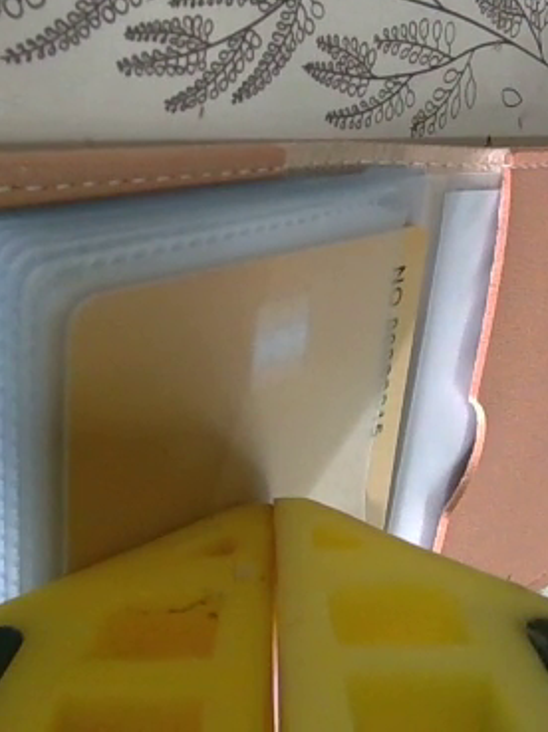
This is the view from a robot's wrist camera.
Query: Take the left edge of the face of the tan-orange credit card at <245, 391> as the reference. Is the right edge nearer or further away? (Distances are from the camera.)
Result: Further away
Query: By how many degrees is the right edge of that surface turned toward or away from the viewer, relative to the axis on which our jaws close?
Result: Away by 43 degrees
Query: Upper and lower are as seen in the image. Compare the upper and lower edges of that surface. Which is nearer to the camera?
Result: Upper
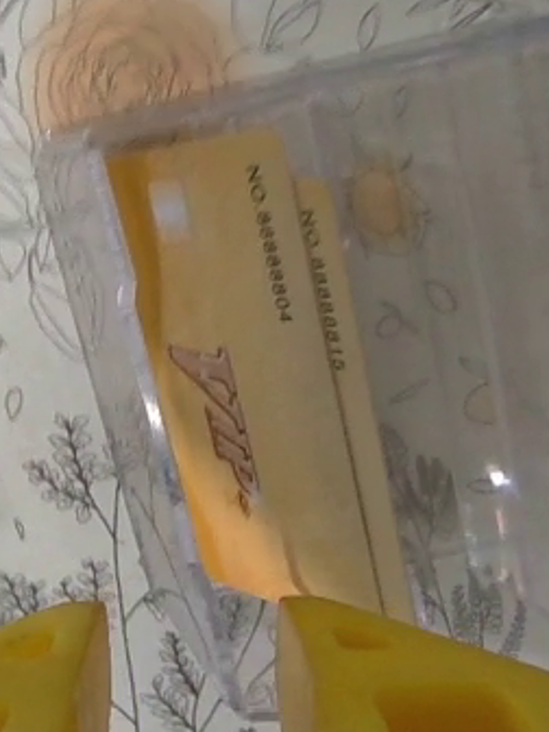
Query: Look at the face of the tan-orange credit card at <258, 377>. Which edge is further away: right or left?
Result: Left
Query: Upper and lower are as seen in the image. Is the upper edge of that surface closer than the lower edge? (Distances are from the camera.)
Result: Yep
